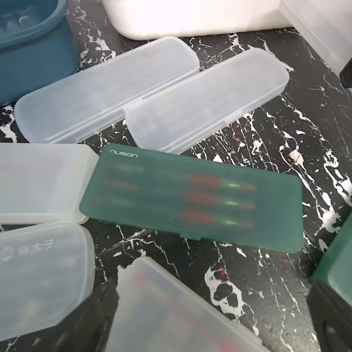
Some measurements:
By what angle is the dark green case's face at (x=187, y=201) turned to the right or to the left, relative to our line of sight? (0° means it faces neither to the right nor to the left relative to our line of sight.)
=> 4° left
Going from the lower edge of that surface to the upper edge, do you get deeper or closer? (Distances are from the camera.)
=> deeper
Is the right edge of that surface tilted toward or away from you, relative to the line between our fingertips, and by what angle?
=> 3° away
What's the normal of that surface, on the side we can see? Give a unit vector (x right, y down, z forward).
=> x=-0.12, y=-0.39, z=-0.92
